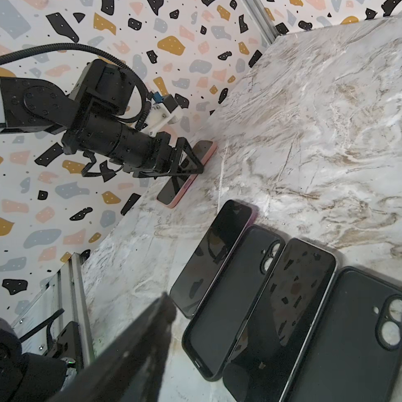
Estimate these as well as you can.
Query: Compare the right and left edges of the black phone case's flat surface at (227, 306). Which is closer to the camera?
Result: right
